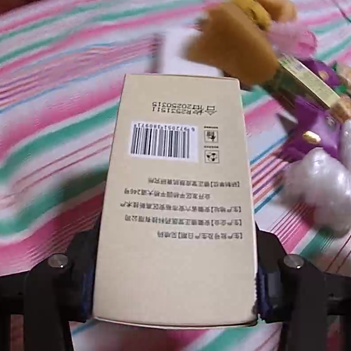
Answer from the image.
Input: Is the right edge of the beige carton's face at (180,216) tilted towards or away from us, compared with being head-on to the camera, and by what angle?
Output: Away by 2 degrees.
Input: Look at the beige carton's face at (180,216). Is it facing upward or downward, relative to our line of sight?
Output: Up.
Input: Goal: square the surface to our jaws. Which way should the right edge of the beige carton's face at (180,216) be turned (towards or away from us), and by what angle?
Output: 0 degrees.
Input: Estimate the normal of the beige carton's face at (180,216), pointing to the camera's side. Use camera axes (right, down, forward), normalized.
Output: (0.02, -0.42, -0.91)
